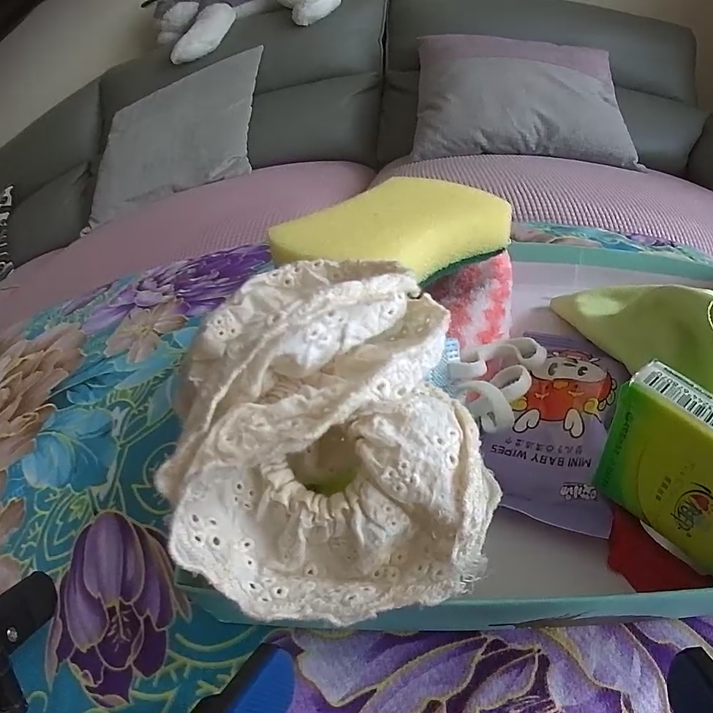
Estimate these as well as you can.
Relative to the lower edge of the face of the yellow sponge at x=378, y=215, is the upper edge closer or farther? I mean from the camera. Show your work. Normal (right, down, forward): (-0.14, -0.75, -0.64)
Result: farther
